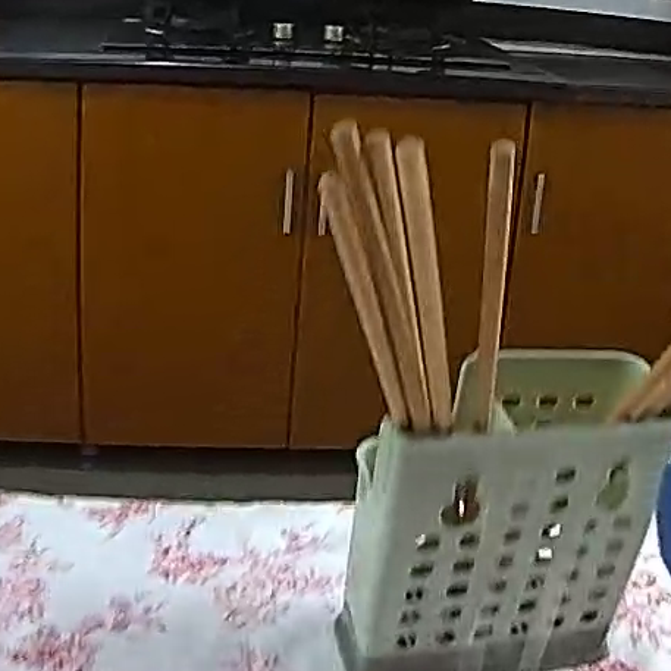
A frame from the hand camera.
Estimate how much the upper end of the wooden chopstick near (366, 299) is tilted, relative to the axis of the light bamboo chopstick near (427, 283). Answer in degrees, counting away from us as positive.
1
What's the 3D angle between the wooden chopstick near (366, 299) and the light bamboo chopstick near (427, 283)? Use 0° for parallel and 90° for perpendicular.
4 degrees
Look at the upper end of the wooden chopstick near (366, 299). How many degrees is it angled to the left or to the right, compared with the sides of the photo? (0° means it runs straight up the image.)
16 degrees to the left
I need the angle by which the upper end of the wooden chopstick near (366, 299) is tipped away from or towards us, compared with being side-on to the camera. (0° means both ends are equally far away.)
44 degrees towards us
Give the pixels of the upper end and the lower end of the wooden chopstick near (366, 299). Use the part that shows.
(328, 171) and (402, 428)
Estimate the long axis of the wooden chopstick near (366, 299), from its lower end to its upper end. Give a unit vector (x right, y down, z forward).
(-0.22, -0.67, -0.71)
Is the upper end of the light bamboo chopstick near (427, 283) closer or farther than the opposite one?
closer
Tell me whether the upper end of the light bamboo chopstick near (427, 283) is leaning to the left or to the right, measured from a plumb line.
to the left
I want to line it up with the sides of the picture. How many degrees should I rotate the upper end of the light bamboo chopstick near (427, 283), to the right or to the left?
turn it 6 degrees to the right
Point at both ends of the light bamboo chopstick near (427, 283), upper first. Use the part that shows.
(409, 136) and (442, 429)
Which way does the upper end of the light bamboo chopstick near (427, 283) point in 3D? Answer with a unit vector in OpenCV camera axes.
(-0.15, -0.68, -0.72)
